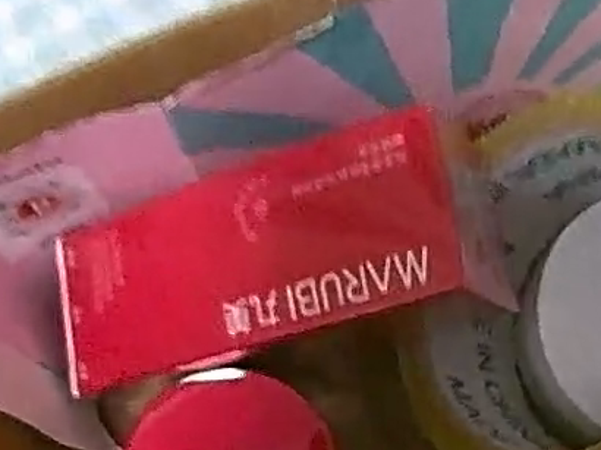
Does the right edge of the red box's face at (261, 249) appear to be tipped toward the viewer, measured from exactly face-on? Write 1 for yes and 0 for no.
1
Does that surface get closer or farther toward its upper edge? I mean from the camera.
farther
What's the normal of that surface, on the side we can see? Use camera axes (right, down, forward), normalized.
(-0.36, -0.19, -0.91)
